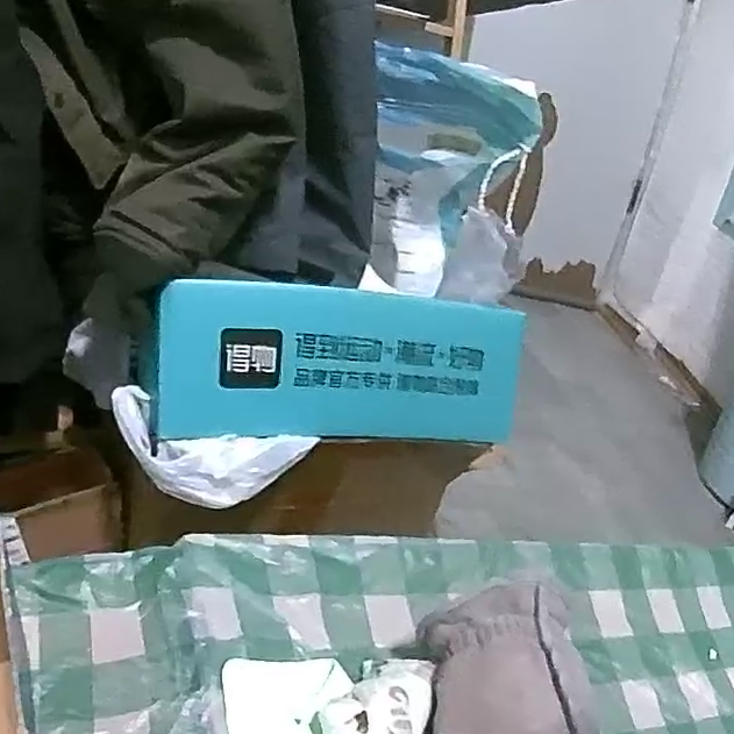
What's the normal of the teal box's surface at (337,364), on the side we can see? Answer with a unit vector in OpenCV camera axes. x=0.42, y=0.24, z=-0.88
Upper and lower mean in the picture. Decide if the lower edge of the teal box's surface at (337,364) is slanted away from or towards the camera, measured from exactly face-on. away from the camera
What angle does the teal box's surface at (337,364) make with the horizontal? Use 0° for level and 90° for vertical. 72 deg
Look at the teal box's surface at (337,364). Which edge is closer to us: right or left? the left edge
